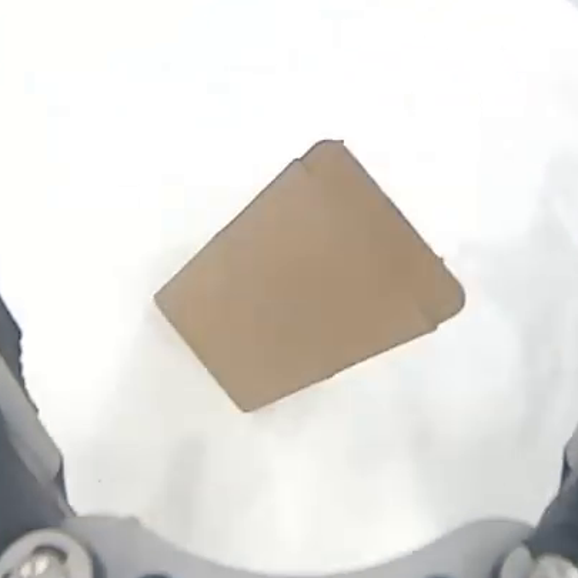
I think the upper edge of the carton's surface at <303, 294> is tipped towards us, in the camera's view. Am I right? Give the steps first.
Normal (right, down, forward): (-0.59, 0.55, -0.60)
Result: Yes
